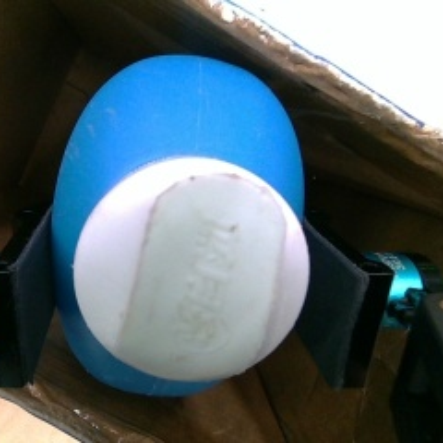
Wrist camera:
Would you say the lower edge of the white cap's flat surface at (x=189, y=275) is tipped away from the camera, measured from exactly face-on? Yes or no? Yes
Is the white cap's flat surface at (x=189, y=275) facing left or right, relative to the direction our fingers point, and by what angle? Left by 3 degrees
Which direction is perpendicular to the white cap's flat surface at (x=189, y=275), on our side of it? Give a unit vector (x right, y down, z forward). [0.17, 0.24, -0.96]
